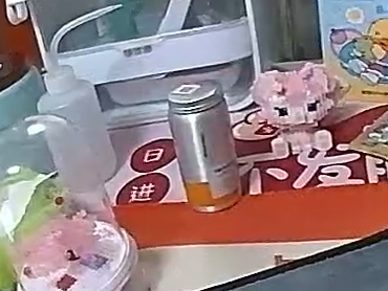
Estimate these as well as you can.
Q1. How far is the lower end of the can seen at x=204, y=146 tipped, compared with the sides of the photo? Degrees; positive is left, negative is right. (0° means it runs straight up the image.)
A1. -10

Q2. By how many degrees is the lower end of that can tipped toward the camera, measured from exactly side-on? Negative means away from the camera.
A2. -23

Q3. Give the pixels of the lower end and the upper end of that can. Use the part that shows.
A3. x=216, y=211 and x=194, y=81

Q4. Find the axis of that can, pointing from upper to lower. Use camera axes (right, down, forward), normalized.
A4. [0.18, 0.91, 0.39]

